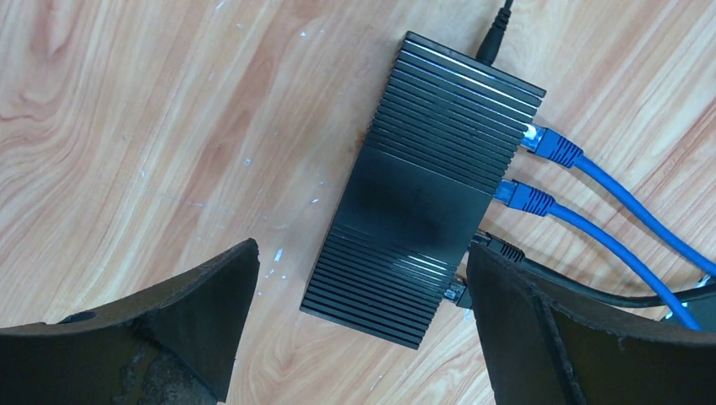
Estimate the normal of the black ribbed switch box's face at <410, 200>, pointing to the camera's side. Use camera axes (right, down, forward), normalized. x=-0.02, y=0.26, z=-0.97
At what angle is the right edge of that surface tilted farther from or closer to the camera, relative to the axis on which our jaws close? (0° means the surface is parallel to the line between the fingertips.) 1° closer
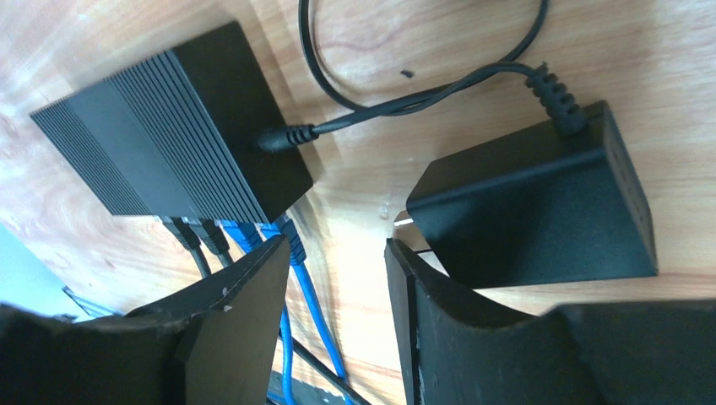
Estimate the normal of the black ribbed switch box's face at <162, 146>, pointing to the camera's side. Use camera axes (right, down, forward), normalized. x=-0.47, y=0.58, z=-0.67
